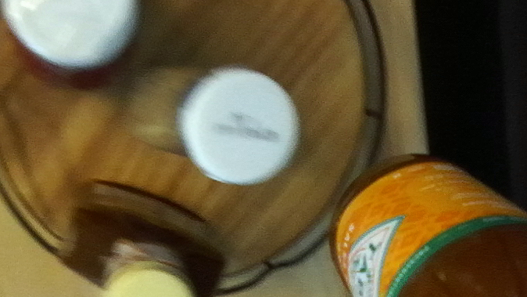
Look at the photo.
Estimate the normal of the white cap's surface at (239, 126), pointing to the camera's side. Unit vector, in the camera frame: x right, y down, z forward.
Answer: [0.17, 0.06, -0.98]
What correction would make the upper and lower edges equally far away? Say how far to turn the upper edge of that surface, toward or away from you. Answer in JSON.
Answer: {"turn": "away", "degrees": 2}
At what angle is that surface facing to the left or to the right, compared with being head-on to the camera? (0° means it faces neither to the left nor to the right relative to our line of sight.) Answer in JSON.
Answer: {"direction": "right", "degrees": 8}
